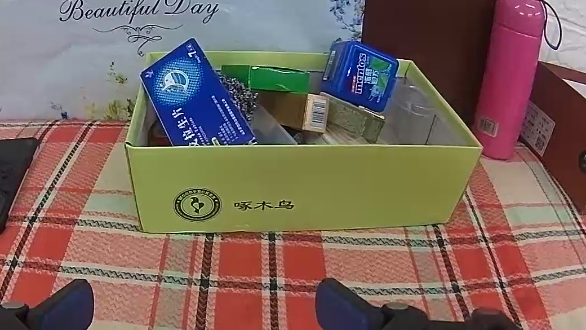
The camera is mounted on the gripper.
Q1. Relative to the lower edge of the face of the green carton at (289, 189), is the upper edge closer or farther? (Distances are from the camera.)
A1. Closer.

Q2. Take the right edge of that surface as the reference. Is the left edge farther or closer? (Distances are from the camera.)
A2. Closer.

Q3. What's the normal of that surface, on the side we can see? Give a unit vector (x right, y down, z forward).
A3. (0.16, 0.65, -0.74)

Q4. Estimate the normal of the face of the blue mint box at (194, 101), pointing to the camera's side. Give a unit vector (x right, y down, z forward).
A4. (-0.16, -0.27, -0.95)

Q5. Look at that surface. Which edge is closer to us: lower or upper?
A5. Lower.

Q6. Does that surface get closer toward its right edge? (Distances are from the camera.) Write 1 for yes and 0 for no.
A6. 1

